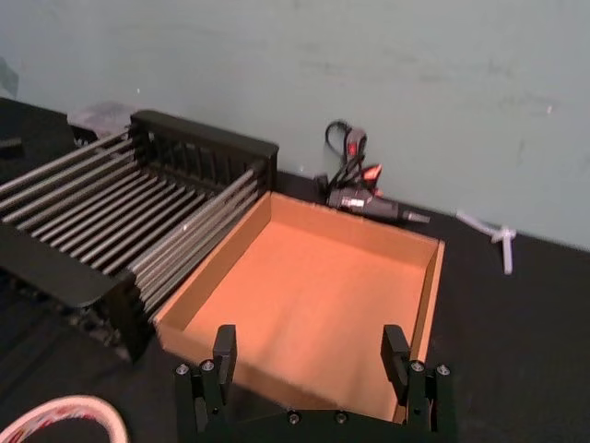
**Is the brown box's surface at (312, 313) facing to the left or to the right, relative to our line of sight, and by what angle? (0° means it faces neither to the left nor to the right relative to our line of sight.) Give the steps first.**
Normal (right, down, forward): x=0.03, y=-0.79, z=-0.61
Result: 5 degrees right

